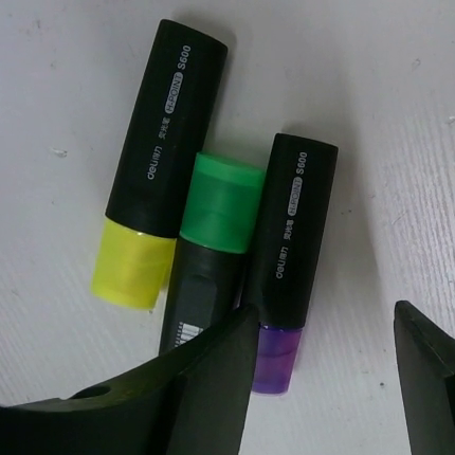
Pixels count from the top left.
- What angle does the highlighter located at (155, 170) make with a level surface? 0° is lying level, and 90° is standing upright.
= 4°
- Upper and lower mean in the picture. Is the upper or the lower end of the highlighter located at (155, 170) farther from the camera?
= lower
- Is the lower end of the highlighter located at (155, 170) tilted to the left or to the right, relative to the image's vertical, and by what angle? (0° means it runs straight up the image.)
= 15° left
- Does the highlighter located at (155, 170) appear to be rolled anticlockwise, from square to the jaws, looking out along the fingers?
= nope
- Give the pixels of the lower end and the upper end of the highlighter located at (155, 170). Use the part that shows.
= (120, 305) and (193, 29)
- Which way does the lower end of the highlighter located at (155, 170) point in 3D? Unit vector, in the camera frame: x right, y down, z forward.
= (-0.29, 0.93, 0.23)
